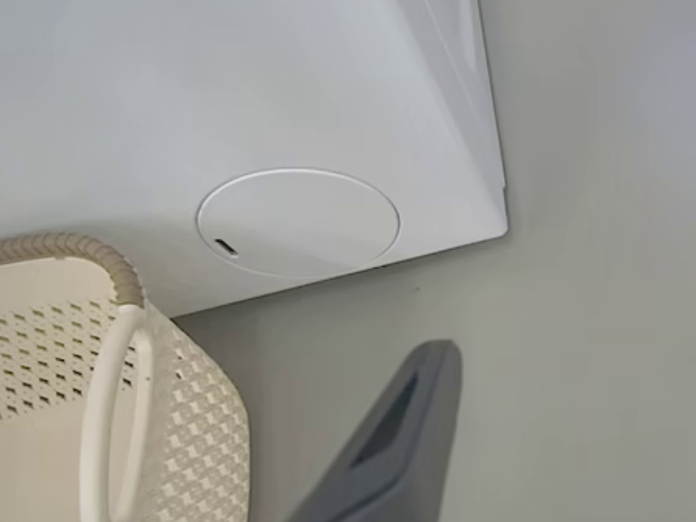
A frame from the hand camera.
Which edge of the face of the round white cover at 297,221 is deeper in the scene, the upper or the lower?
the lower edge
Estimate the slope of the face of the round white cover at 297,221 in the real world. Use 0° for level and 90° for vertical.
88°
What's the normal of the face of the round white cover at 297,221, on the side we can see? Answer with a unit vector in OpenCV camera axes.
[0.02, 0.85, -0.52]
